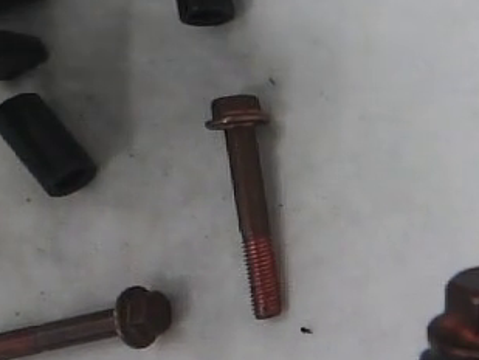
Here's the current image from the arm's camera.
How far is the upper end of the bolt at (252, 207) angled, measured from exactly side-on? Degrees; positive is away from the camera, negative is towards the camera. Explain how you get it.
Ends: upper (233, 96); lower (270, 318)
Axis, lower to upper (right, down, forward): (-0.16, -0.99, 0.07)
Result: 2
